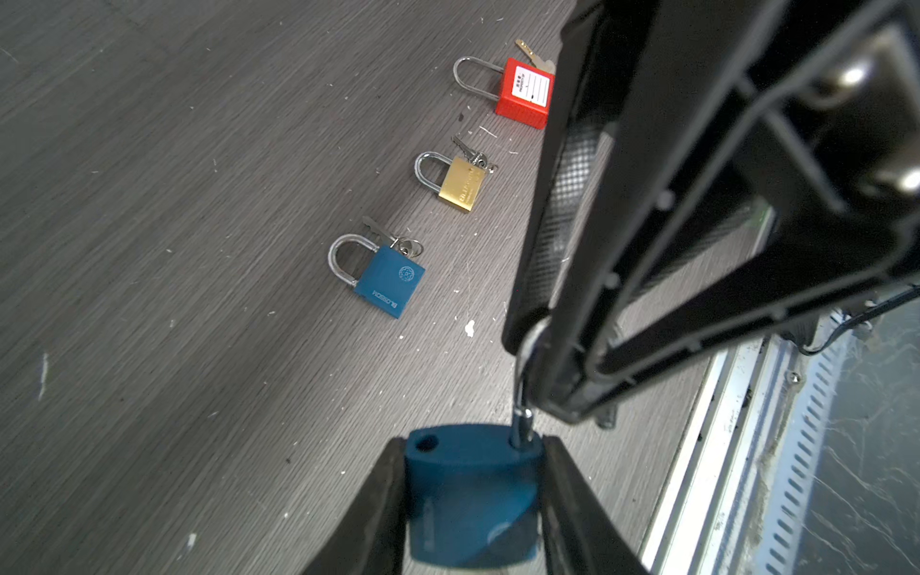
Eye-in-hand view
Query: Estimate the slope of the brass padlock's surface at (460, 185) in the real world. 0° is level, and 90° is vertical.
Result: 3°
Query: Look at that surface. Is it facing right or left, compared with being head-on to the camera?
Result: right
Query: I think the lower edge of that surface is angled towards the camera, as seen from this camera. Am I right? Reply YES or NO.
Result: YES
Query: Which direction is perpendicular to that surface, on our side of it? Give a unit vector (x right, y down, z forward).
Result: [0.16, -0.14, -0.98]
